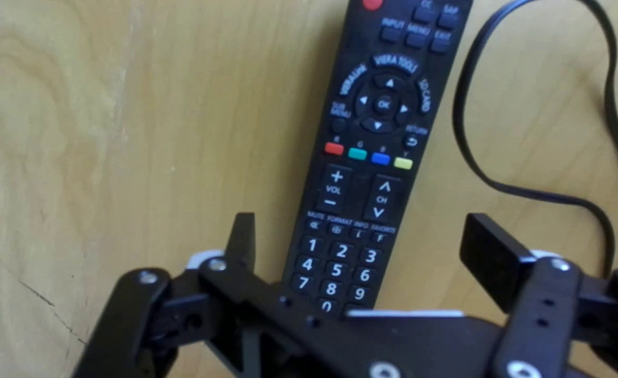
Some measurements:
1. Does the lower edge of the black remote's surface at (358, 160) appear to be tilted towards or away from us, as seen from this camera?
away from us
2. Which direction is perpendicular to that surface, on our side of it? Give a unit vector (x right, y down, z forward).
[0.06, 0.25, -0.97]
